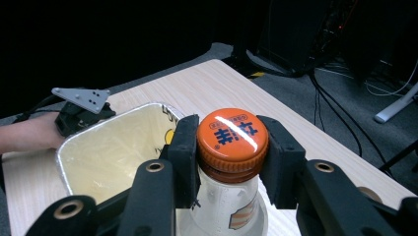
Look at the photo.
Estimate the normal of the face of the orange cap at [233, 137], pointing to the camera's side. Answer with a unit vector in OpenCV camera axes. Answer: [0.02, -0.75, -0.66]
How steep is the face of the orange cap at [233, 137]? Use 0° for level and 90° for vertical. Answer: 4°.
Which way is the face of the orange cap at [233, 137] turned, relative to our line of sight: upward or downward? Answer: Upward.
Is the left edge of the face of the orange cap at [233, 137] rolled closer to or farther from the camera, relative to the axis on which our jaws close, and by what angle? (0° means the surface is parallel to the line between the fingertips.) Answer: 1° closer to the camera.
